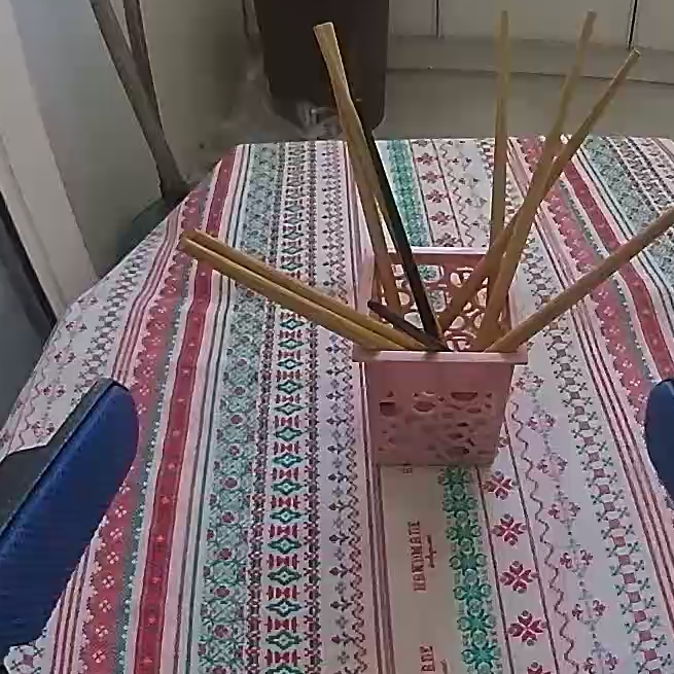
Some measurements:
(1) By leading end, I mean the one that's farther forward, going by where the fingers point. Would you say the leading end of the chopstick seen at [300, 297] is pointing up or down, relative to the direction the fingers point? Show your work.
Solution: Ends: right [418, 355]; left [183, 236]
Axis, left to right (right, down, forward): x=0.54, y=0.24, z=0.80
Fingers: x=0.07, y=-0.45, z=0.89
Result: down
